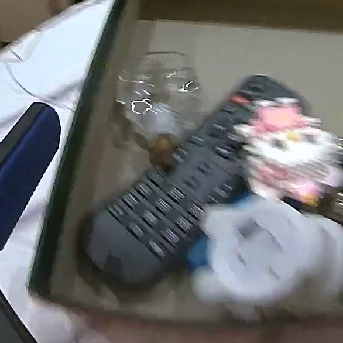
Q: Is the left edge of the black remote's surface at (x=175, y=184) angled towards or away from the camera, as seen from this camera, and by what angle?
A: 1 deg towards
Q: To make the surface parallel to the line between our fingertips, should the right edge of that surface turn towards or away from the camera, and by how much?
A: Turn it 3 deg towards the camera
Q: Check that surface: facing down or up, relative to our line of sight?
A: Up
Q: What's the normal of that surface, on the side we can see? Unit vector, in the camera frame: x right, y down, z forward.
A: x=0.00, y=-0.45, z=-0.89
